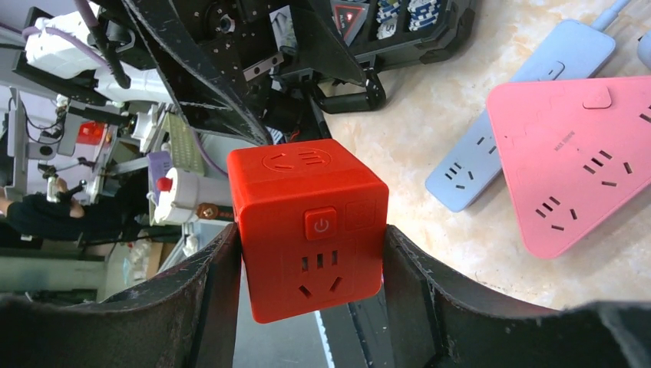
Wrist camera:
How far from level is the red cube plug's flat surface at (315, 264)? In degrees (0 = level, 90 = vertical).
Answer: 75 deg
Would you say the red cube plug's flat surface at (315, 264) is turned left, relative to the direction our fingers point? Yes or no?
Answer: No
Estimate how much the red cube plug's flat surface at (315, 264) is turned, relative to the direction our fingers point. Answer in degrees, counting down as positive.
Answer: -26
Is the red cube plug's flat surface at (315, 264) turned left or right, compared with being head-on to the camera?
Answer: Right
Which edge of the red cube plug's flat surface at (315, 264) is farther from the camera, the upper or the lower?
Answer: The lower edge
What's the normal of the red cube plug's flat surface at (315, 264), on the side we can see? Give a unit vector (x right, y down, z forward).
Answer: x=0.28, y=0.39, z=-0.88
